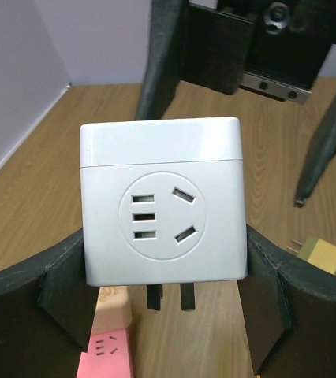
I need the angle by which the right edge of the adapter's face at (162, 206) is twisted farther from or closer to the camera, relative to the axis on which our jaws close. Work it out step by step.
Normal (right, down, forward): (-0.04, -0.02, -1.00)
Line between the fingertips: (1.00, -0.01, -0.05)
Result: Farther from the camera by 1 degree
